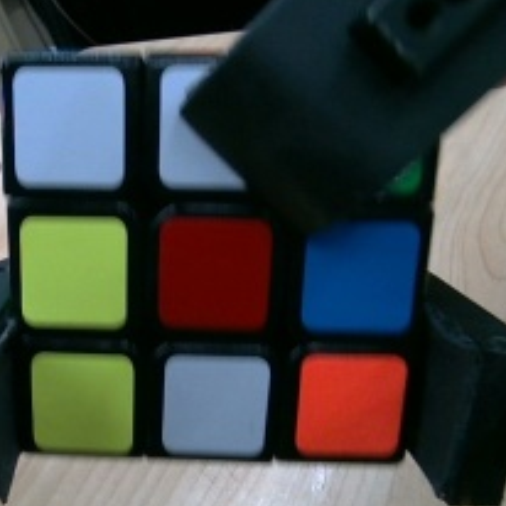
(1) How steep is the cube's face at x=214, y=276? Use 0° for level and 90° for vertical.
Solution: 65 degrees
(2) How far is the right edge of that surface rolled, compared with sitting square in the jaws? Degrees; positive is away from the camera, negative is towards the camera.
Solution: -5
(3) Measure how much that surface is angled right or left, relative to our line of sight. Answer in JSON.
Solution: {"direction": "right", "degrees": 2}
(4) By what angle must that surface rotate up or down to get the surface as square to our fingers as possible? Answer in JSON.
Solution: {"turn": "none", "degrees": 0}
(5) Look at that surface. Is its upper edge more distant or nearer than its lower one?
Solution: nearer
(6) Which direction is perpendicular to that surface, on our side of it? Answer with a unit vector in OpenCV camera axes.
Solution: [0.10, 0.25, -0.96]
